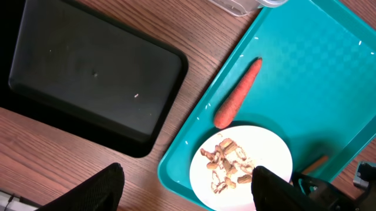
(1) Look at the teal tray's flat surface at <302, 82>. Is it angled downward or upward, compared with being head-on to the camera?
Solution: down
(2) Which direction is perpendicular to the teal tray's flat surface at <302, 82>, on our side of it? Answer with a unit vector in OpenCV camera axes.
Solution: (0.02, 0.27, -0.96)
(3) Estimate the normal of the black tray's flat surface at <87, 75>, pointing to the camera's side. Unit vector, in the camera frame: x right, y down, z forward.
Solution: (0.02, 0.26, -0.96)
